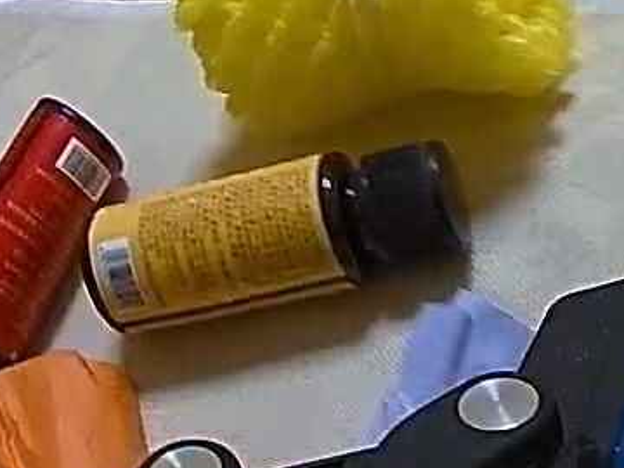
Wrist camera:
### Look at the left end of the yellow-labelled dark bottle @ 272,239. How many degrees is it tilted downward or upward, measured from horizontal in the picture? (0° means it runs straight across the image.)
downward by 15°

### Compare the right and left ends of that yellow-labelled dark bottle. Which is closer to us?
the right end

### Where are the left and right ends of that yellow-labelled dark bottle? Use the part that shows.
86,285 and 459,188

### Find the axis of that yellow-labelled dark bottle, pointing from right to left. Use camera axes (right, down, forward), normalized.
(-0.92, 0.26, 0.29)

